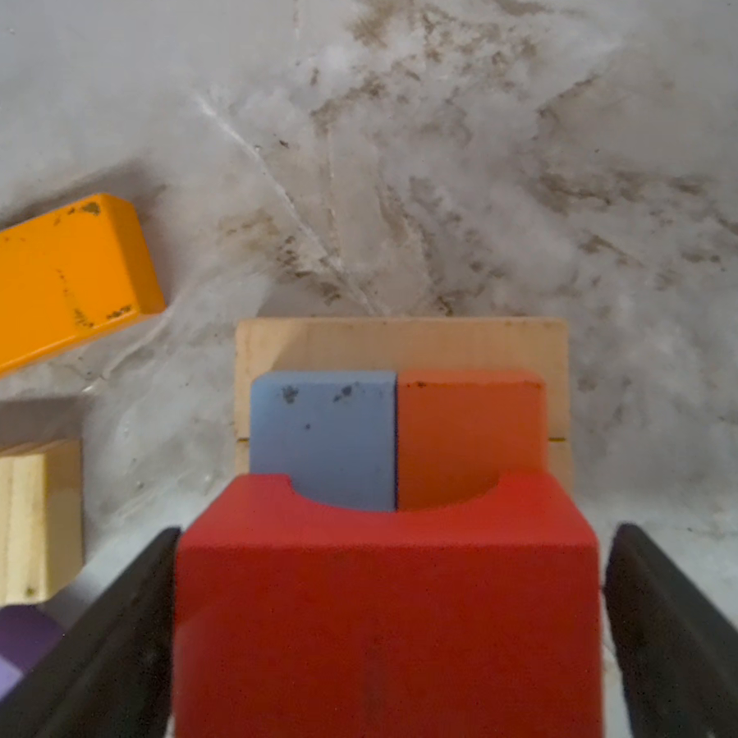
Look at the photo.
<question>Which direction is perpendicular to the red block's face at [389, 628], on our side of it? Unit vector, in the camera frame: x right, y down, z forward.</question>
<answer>[-0.06, 0.11, -0.99]</answer>
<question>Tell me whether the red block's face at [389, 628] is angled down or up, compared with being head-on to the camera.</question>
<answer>down</answer>
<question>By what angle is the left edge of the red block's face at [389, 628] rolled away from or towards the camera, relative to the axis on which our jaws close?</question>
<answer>1° away</answer>
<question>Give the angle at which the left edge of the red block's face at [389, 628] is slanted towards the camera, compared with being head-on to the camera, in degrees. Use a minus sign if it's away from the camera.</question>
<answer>-1</answer>
